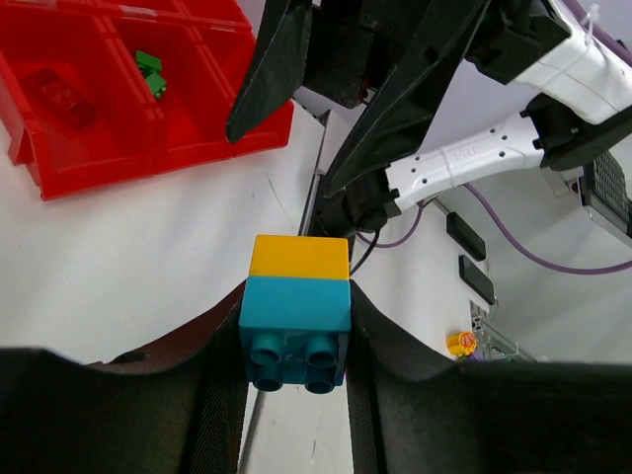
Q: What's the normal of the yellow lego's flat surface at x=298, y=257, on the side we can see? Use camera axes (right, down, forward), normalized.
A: [0.04, -0.73, -0.69]
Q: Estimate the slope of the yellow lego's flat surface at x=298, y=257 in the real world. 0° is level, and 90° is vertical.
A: 42 deg
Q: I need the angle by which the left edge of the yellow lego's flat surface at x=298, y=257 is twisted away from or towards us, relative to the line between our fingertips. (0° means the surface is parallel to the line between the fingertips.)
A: 2 deg towards
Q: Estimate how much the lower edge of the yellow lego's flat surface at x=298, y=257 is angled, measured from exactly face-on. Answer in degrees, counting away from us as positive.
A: -44
